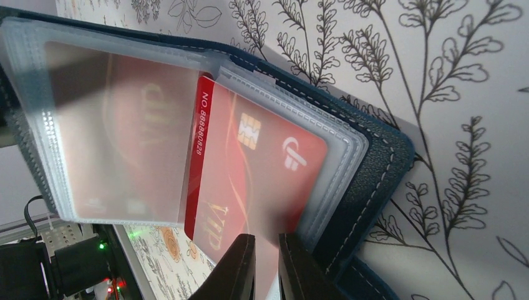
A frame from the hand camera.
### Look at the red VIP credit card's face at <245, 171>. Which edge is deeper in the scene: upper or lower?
the lower edge

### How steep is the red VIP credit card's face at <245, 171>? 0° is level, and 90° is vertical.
10 degrees

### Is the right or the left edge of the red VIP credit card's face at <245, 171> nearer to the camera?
the right edge

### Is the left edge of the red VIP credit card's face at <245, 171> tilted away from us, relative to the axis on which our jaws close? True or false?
true

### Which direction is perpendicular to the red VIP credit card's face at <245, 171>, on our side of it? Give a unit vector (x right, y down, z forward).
[-0.62, 0.27, -0.73]

